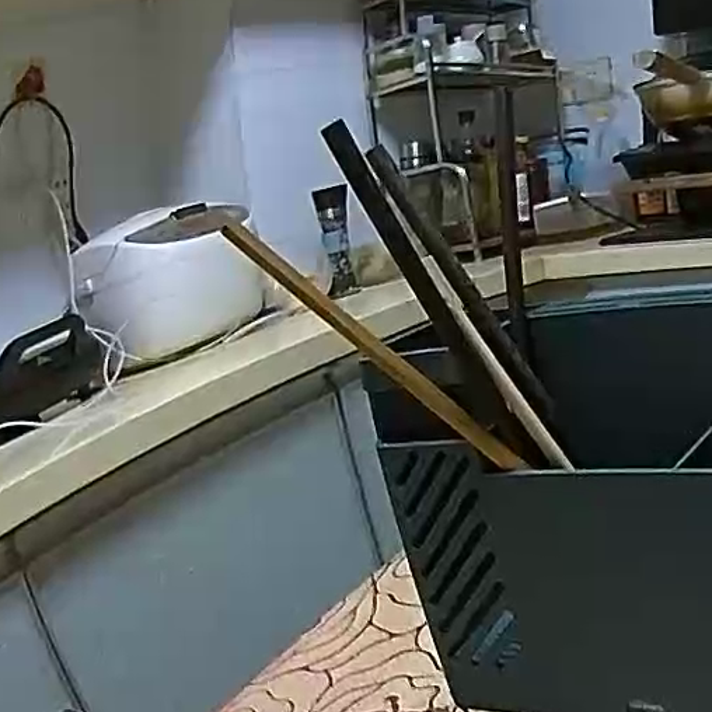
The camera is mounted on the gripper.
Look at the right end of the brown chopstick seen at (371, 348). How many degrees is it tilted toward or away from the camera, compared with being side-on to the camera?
2° toward
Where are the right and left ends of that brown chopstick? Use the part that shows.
(524, 473) and (225, 222)
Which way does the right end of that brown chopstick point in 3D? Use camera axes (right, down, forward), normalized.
(0.78, 0.63, -0.05)
